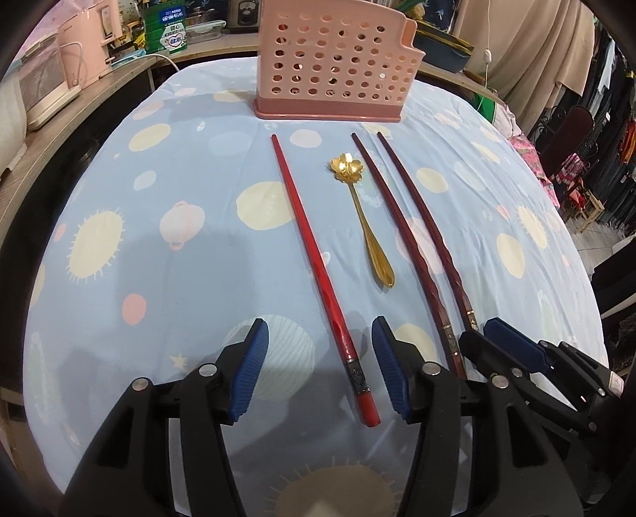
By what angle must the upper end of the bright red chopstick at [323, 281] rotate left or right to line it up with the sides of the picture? turn it right by 19°
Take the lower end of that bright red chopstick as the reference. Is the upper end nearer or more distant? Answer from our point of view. more distant
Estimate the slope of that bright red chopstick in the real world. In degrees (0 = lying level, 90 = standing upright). 1°
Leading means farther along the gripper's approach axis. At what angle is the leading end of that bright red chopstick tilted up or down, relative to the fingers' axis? up by 46°
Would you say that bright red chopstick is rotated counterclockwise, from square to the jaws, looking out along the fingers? yes
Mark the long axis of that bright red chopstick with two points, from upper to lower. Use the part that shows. [273, 135] and [374, 426]
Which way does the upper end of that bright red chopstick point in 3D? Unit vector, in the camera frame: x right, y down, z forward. [-0.30, -0.84, 0.45]
